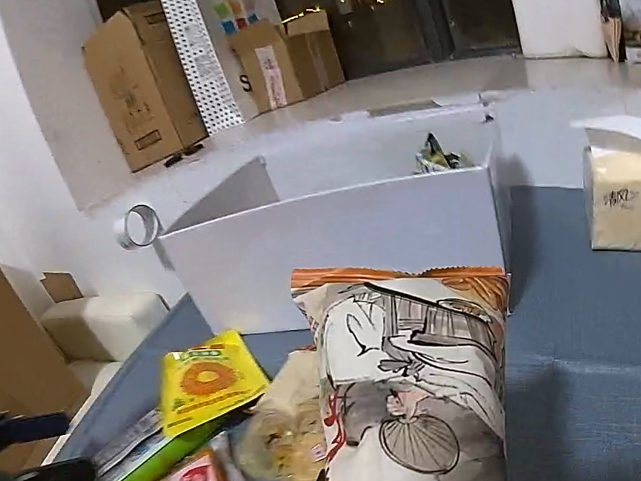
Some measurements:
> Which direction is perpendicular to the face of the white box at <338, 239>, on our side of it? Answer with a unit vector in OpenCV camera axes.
[-0.33, 0.51, -0.79]
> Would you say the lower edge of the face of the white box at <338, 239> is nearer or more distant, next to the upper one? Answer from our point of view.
more distant
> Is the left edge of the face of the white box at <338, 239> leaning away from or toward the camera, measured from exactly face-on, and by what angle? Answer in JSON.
{"direction": "away", "degrees": 20}
